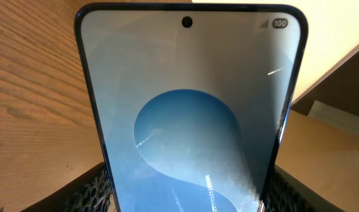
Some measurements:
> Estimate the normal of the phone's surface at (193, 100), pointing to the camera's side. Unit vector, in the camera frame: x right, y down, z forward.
(-0.08, 0.39, -0.92)
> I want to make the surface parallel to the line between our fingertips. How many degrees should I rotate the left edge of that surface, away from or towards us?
Turn it towards us by 2°.
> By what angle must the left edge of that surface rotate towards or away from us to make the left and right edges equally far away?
Turn it towards us by 1°.
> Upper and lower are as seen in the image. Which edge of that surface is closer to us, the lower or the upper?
The upper edge.
